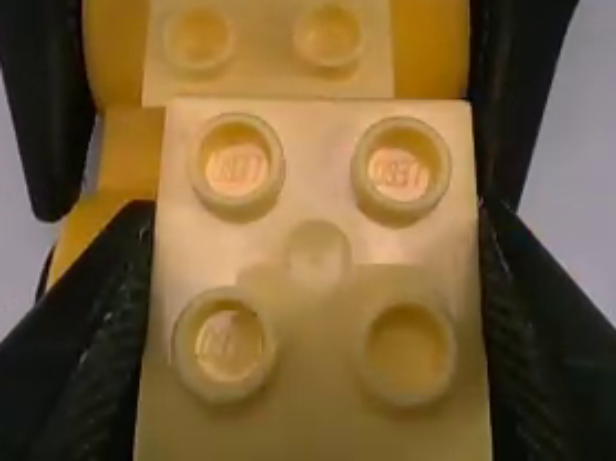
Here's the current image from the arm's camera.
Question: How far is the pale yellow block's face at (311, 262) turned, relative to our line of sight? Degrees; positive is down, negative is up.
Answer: -5

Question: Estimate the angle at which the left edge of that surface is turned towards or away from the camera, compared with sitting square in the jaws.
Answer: 2° away from the camera.

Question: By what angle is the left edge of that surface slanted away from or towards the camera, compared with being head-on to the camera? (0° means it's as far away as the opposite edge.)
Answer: 2° away from the camera.

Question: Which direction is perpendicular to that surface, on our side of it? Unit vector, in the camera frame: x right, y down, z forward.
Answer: [-0.04, -0.13, -0.99]

